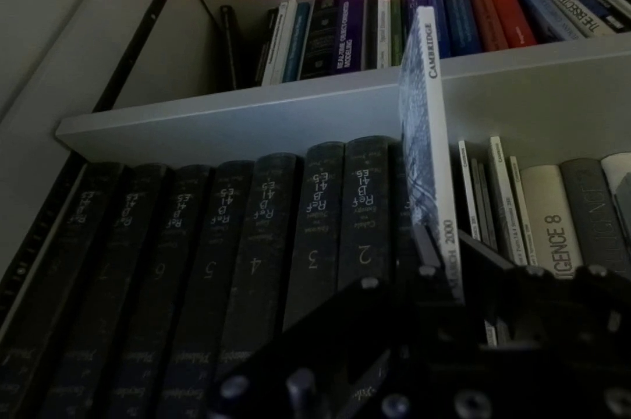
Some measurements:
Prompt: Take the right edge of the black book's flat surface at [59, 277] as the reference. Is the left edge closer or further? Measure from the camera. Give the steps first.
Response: Normal (right, down, forward): (-0.28, -0.51, -0.81)
Result: further

